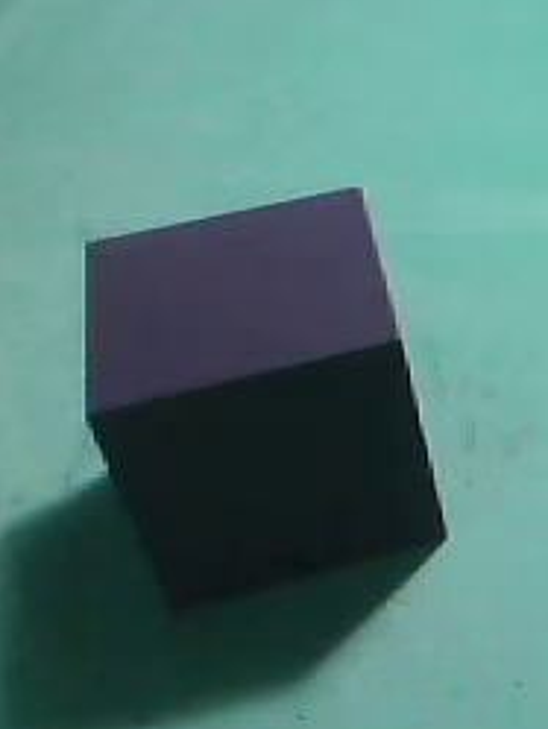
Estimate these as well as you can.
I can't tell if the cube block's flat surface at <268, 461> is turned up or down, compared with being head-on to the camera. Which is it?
Down.
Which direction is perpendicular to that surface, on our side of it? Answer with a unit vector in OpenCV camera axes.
[0.12, 0.61, -0.78]
